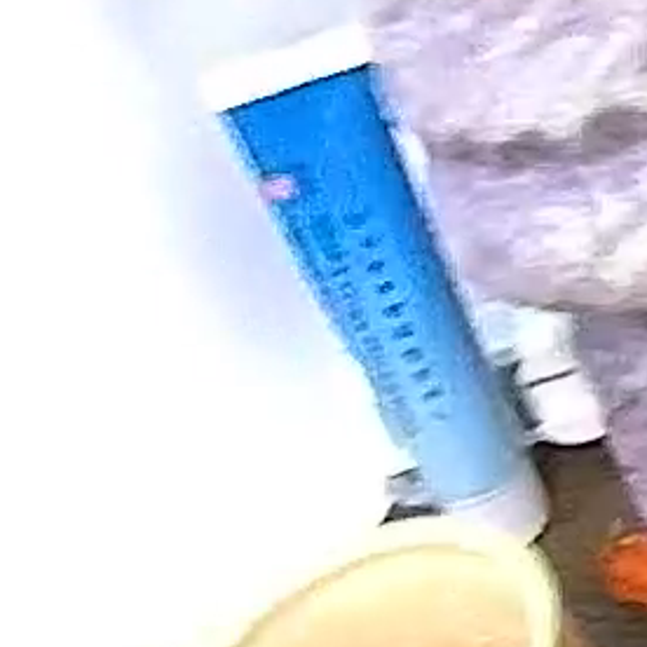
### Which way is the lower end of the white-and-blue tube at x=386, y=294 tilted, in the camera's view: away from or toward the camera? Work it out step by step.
Ends: lower x=511, y=548; upper x=277, y=34
Axis, upper to lower (right, down, forward): [0.44, 0.81, 0.39]
Result: away

